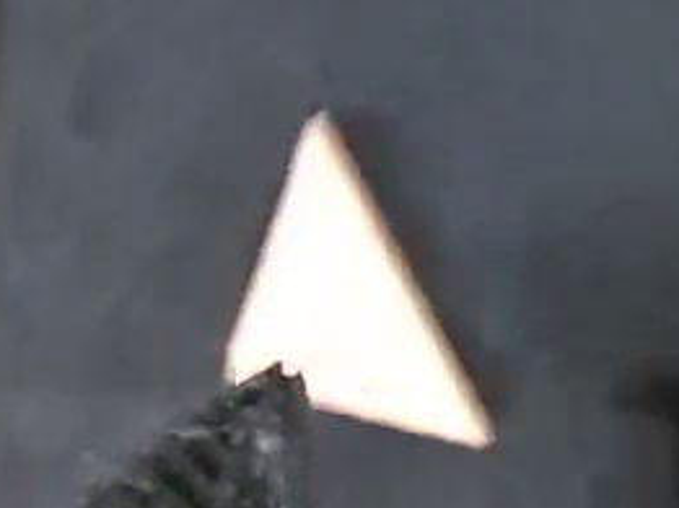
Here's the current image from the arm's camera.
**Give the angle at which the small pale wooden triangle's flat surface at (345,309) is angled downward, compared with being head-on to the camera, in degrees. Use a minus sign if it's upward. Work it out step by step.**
Normal (right, down, forward): (-0.06, 0.44, -0.90)
Result: 29

